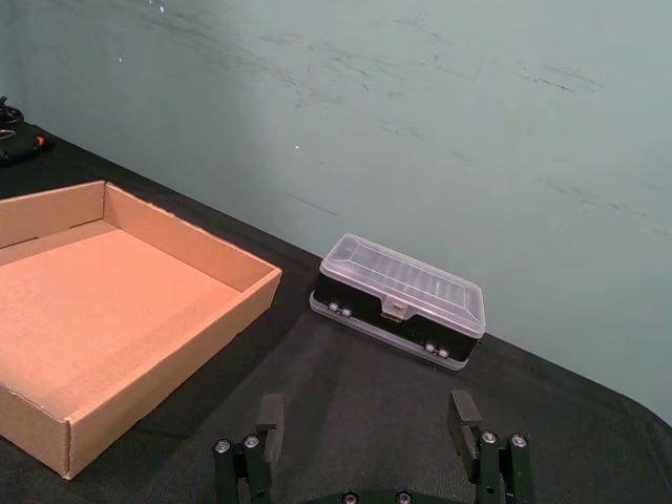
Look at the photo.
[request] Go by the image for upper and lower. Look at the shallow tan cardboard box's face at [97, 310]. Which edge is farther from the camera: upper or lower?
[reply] upper
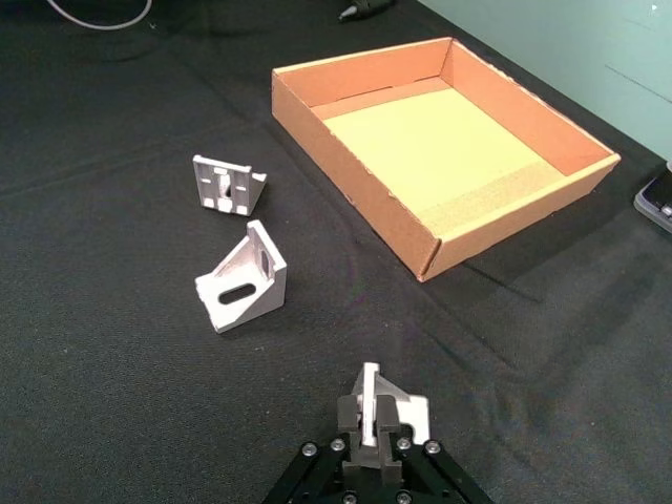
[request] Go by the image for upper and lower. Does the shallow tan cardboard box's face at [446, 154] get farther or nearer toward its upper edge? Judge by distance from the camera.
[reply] farther
